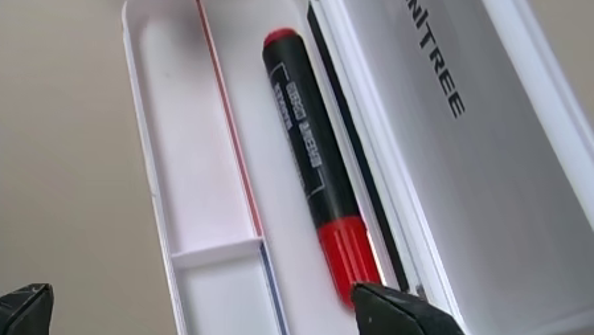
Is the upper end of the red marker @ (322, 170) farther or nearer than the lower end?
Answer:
farther
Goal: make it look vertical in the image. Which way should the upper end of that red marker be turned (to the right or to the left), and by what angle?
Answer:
turn it right by 18°
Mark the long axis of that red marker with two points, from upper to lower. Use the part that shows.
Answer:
(276, 31) and (365, 304)
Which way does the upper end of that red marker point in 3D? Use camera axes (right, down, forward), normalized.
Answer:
(-0.28, -0.85, 0.44)
